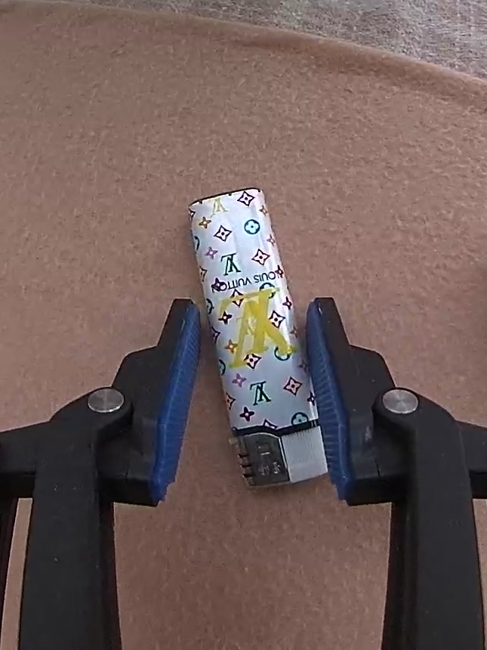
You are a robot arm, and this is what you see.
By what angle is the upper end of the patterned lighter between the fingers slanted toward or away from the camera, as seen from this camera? away from the camera by 6°
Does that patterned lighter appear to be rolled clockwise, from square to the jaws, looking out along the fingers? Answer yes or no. no
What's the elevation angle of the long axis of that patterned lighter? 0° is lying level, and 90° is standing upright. 2°
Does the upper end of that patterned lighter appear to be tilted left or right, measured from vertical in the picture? left
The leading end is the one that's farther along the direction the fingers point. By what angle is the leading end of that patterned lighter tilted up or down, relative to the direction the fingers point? up by 51°
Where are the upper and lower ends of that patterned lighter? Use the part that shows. 226,192 and 287,483
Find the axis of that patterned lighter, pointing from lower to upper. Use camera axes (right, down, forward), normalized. [-0.19, -0.97, 0.14]
